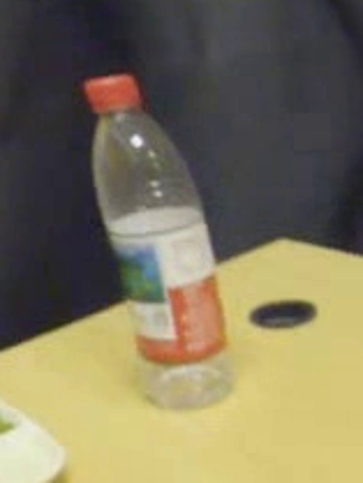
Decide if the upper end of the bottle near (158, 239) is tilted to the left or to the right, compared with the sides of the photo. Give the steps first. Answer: Ends: upper (105, 75); lower (189, 408)
Result: to the left
